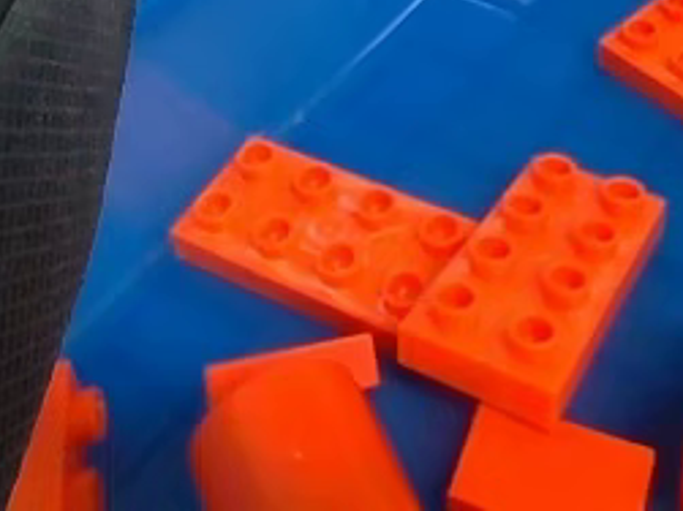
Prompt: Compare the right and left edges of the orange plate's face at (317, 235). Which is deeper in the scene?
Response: The left edge.

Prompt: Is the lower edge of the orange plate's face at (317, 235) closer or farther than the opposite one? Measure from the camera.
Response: Closer.

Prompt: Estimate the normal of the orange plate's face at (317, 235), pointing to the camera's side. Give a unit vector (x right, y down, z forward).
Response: x=-0.13, y=-0.60, z=-0.79

